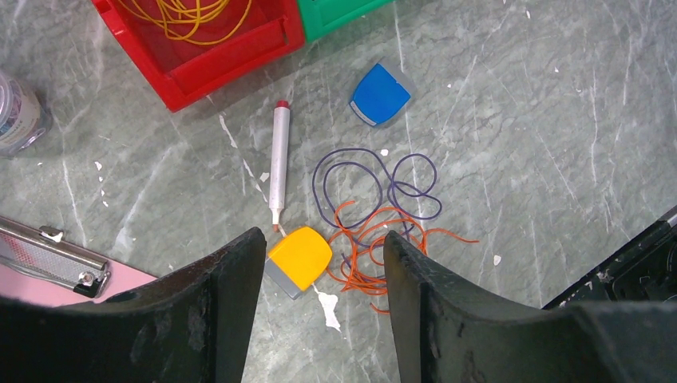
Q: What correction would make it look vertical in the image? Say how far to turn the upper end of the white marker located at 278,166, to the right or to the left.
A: turn it left by 3 deg
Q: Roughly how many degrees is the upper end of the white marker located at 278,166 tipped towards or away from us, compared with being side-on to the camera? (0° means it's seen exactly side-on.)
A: away by 7 deg
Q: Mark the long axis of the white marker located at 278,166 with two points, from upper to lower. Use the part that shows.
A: 282,100 and 275,231
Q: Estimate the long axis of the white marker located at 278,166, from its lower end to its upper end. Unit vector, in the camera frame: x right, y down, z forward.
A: x=0.05, y=-1.00, z=0.05
